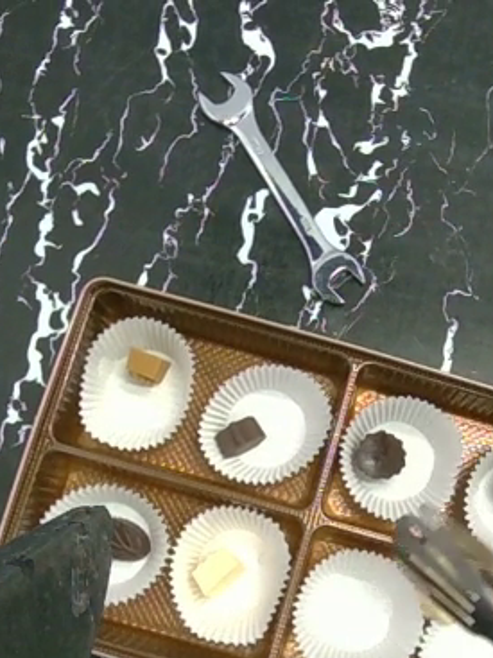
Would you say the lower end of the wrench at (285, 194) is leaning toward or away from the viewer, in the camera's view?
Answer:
Toward
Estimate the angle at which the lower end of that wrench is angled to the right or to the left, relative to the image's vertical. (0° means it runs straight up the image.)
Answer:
Right by 32 degrees
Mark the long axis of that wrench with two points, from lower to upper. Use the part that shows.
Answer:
(350, 299) and (215, 79)
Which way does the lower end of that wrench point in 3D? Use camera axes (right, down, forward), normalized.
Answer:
(0.49, 0.83, -0.25)
